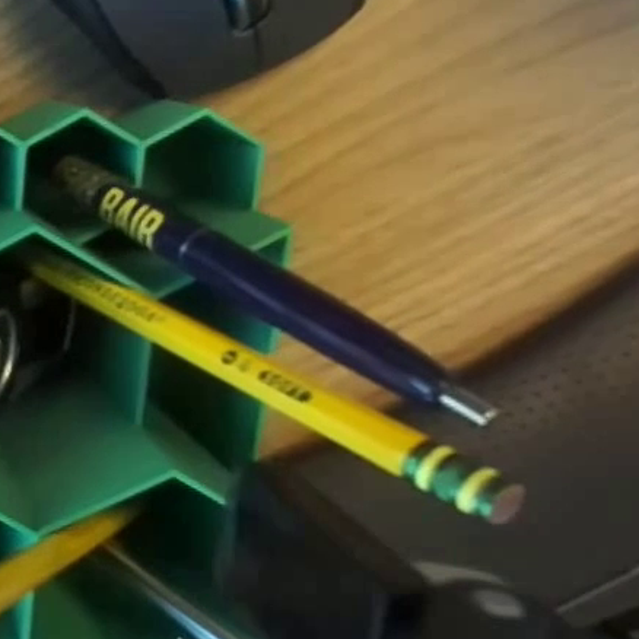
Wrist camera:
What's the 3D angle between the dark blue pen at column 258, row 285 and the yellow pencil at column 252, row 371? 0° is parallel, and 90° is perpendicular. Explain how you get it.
Ends: right column 490, row 421; left column 55, row 166
Axis, left to right (right, down, forward): [0.69, 0.47, -0.55]
Other ends: right column 518, row 510; left column 29, row 254
Other axis, left to right: [0.71, 0.37, -0.60]
Result: 6°.

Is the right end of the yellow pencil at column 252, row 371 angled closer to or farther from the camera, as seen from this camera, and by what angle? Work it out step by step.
Ends: right column 518, row 510; left column 29, row 254
Axis, left to right (right, down, forward): [0.71, 0.37, -0.60]
Result: Closer by 40°.

